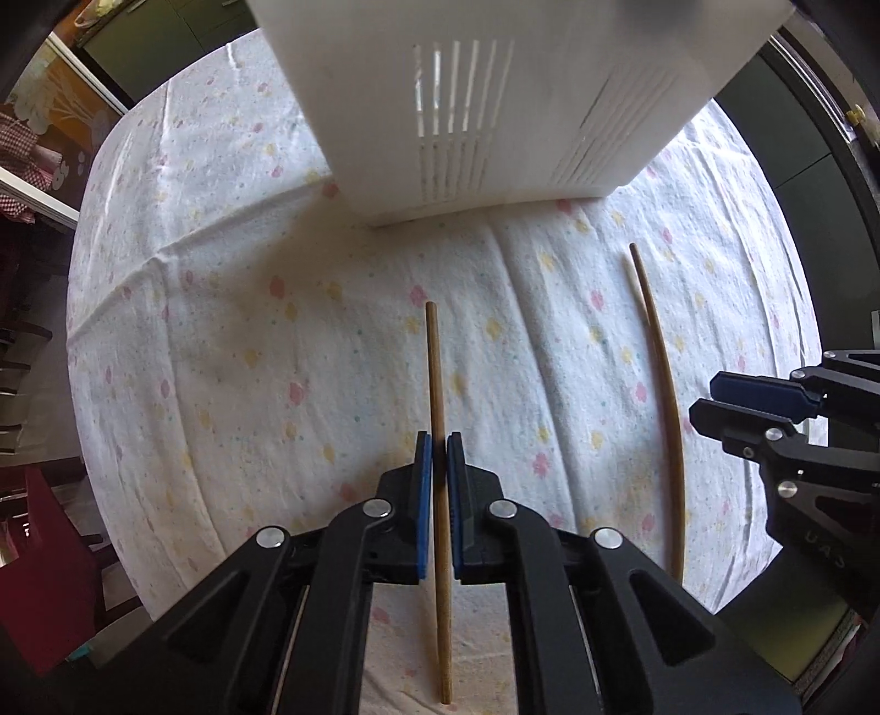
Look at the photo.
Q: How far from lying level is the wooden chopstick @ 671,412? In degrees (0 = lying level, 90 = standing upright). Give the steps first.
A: Ends: lower 673,584; upper 629,243
Axis, upper to lower (right, down, forward): x=0.24, y=0.97, z=-0.05
Up: x=0.02, y=-0.08, z=-1.00
Result: 1°.
